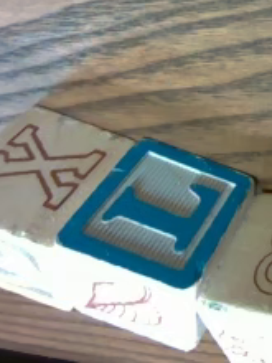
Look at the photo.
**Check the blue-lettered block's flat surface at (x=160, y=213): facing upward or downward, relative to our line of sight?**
Upward.

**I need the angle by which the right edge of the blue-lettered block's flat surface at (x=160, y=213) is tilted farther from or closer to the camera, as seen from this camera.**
Closer to the camera by 5 deg.

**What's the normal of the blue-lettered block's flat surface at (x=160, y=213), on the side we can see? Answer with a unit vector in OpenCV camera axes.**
[-0.09, -0.60, -0.79]

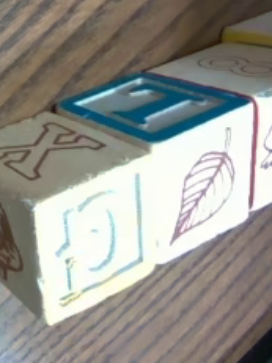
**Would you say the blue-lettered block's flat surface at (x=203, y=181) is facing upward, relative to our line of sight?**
No.

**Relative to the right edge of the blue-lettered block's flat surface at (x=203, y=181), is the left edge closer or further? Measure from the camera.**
Closer.

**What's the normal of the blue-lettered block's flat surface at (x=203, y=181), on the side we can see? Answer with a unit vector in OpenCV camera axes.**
[0.72, 0.35, -0.60]

